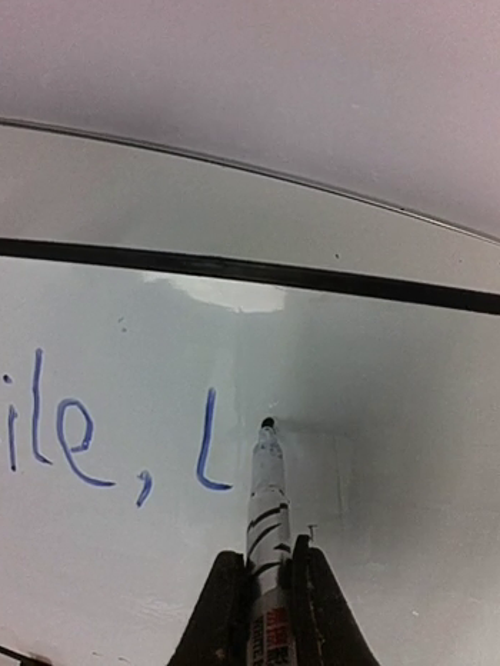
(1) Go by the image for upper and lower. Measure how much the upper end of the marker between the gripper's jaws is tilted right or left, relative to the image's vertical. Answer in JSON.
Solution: {"direction": "left", "degrees": 1}
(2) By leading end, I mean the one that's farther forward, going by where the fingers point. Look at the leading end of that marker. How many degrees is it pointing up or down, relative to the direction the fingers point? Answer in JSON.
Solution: {"direction": "down", "degrees": 15}
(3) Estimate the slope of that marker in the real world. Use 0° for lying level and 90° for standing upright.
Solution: 36 degrees.
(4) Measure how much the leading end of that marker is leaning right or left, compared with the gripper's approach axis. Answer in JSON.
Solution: {"direction": "none", "degrees": 0}
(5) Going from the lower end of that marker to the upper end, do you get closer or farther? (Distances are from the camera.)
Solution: Farther.
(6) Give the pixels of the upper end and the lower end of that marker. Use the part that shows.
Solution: (267, 418) and (270, 665)
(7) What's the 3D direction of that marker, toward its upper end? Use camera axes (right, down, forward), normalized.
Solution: x=0.03, y=-0.21, z=0.98
